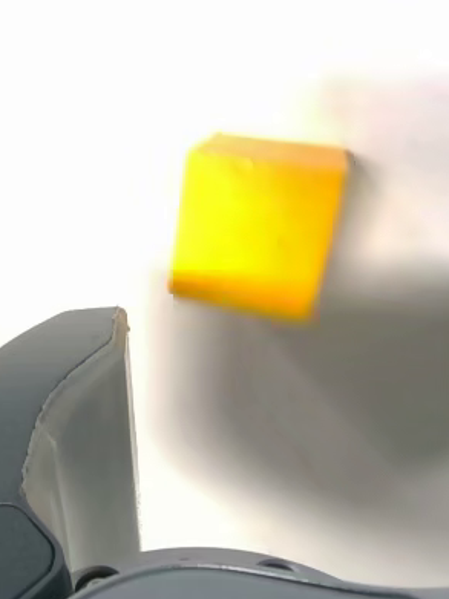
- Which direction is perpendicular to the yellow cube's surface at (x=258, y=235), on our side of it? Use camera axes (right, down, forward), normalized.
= x=-0.14, y=0.32, z=-0.94
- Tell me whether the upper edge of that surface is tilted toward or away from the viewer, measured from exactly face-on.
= toward the viewer
